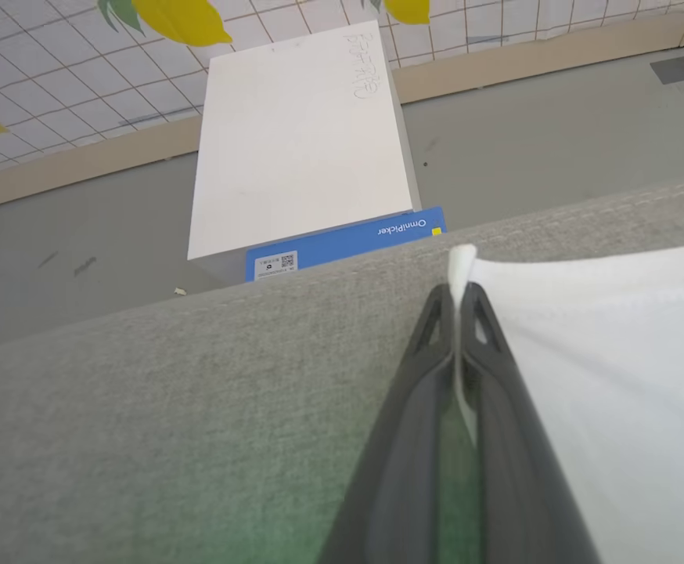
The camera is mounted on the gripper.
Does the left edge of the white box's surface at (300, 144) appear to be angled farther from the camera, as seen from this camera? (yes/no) yes
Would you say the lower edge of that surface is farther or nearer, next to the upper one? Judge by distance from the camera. nearer
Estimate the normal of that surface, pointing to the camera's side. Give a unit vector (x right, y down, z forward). x=-0.36, y=-0.35, z=-0.87
